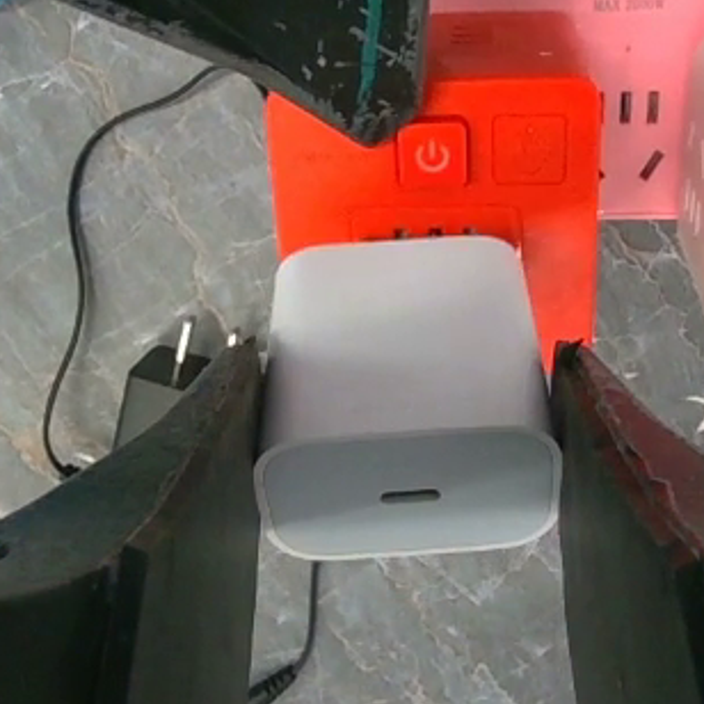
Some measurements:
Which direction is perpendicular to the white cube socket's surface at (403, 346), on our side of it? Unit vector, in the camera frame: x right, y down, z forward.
(-0.09, -0.75, -0.66)

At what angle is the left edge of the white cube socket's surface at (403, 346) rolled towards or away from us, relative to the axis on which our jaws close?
Away by 2°

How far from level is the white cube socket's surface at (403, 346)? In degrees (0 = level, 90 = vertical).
67°

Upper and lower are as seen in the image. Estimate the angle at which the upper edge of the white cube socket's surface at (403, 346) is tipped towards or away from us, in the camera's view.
Away by 49°

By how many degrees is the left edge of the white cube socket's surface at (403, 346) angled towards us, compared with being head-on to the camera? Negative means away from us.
-5

